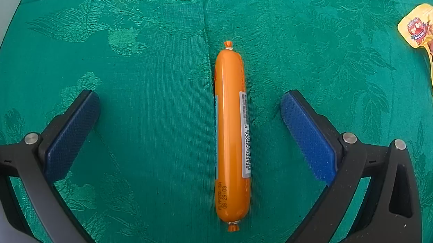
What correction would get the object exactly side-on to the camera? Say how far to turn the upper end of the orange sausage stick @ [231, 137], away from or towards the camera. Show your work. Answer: Ends: upper [226, 41]; lower [231, 231]
Axis, lower to upper (right, down, forward): (-0.03, -0.99, 0.14)
Result: Turn it towards the camera by 5°.
